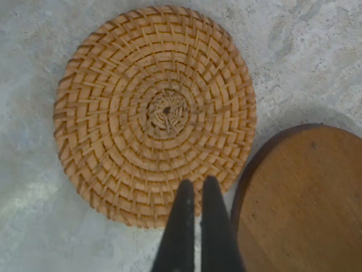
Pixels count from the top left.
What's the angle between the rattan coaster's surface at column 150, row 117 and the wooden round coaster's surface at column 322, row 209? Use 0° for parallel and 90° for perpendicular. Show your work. Normal (right, down, forward): (0.21, 0.23, -0.95)
Other normal: (0.19, 0.24, -0.95)
Result: 1°.
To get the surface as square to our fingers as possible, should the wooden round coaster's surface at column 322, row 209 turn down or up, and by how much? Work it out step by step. Normal (right, down, forward): (0.19, 0.24, -0.95)
Fingers: (0.03, -0.72, 0.69)
Result: Turn it down by 32°.
